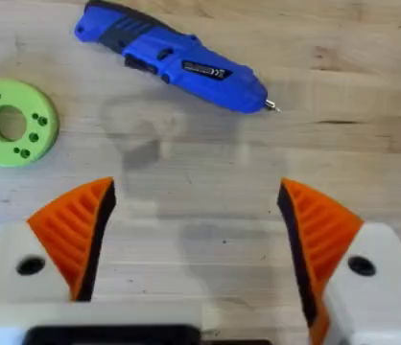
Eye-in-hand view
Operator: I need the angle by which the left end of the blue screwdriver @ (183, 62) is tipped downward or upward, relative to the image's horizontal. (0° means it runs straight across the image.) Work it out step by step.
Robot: Ends: left (82, 8); right (276, 111)
Result: upward by 28 deg
